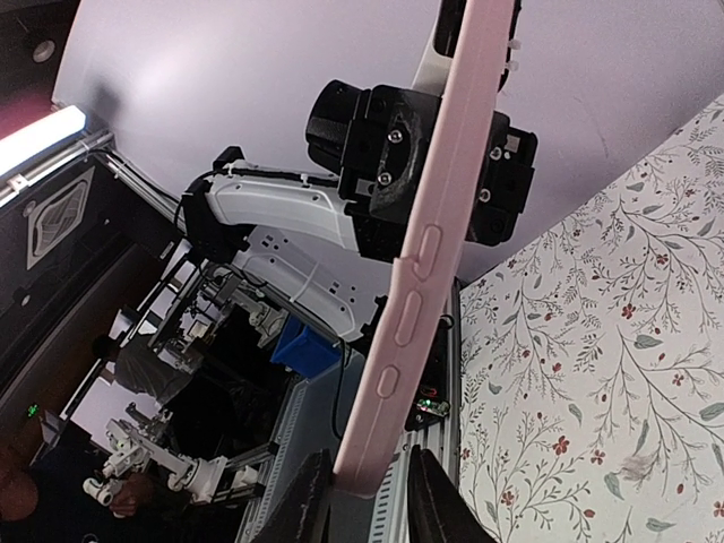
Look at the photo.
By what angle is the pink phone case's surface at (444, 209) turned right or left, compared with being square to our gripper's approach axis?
Right by 3 deg

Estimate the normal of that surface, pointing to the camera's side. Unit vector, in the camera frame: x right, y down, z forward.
x=0.04, y=0.02, z=-1.00

